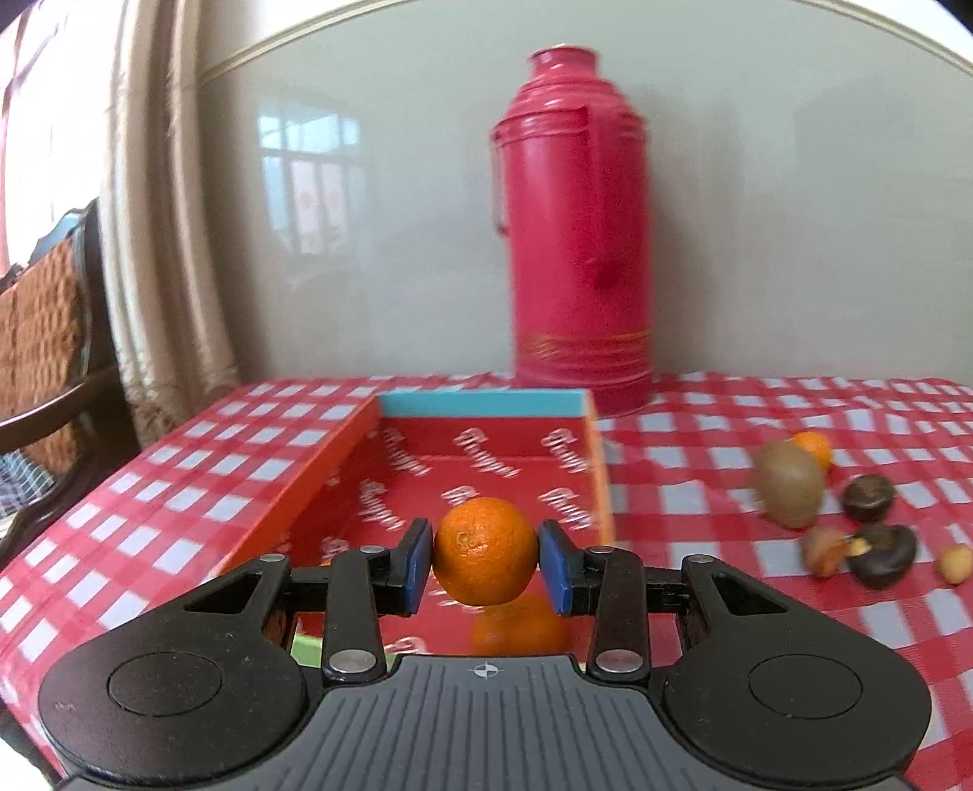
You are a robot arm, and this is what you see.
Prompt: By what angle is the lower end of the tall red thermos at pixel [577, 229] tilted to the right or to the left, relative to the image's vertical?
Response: 4° to the right

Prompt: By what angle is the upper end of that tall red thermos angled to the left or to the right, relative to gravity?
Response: 1° to the left

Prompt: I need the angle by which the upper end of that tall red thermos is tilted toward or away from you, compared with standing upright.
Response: 0°

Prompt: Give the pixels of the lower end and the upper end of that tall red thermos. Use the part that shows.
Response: [584, 417] and [558, 45]

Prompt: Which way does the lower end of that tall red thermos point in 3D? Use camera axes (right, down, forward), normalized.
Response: x=0.10, y=0.92, z=0.37

